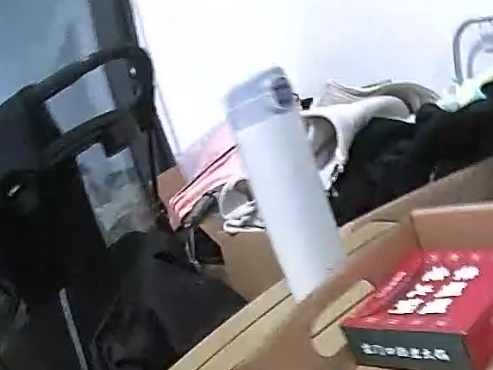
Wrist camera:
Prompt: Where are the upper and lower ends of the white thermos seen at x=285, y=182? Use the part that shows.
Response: x=255, y=73 and x=322, y=290

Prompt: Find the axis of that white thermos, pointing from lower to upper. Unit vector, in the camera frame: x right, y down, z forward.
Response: x=-0.37, y=-0.92, z=-0.14

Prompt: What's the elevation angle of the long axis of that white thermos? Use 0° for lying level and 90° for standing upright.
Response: 88°

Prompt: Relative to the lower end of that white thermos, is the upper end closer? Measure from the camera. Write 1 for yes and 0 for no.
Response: 1

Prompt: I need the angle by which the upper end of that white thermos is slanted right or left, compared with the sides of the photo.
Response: left by 17°

